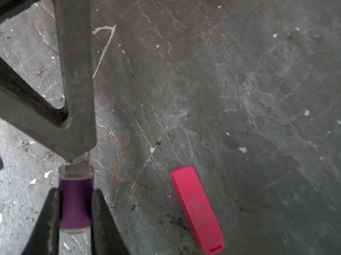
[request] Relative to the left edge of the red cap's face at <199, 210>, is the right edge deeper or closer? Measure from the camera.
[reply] Deeper.
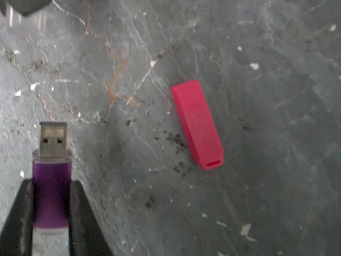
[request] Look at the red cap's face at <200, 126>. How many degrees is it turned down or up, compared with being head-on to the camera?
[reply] 6° down.
